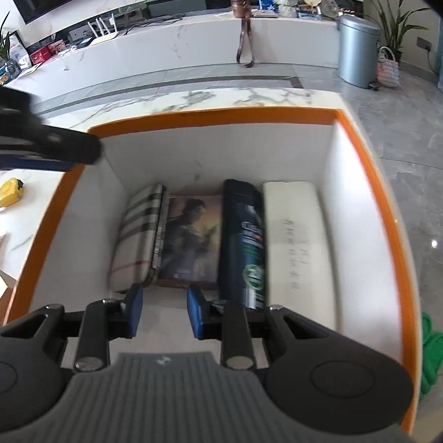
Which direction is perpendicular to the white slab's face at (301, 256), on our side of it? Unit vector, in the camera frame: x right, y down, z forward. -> x=-0.03, y=-0.53, z=-0.85
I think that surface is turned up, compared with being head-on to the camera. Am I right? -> yes
